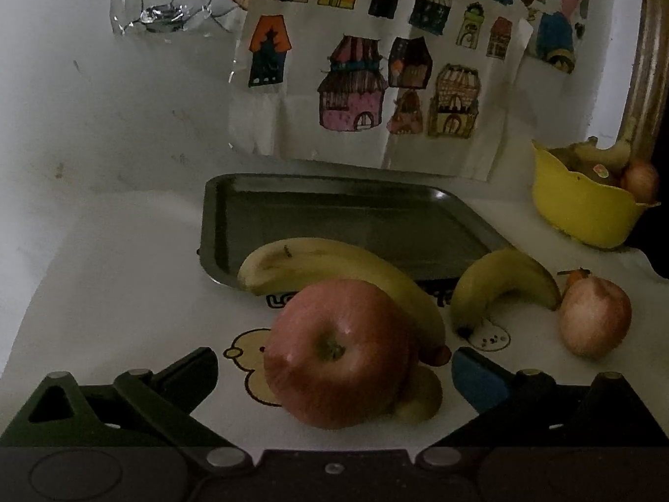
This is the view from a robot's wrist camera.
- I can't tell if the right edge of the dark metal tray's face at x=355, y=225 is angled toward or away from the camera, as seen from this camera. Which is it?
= Away.
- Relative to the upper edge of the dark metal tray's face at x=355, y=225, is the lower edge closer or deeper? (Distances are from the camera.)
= Closer.
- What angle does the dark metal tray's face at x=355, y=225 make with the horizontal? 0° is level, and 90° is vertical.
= 1°.
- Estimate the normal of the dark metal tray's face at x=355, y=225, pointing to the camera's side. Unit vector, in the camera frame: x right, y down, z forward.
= [0.16, -0.85, -0.51]
